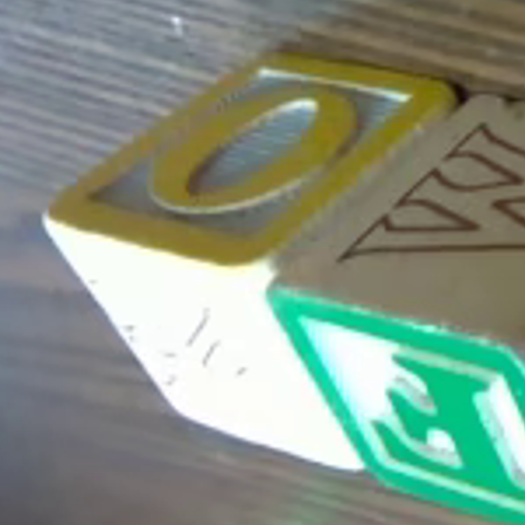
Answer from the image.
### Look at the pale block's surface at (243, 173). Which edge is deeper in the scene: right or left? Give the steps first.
Normal (right, down, forward): [-0.36, -0.71, -0.61]
Result: the left edge

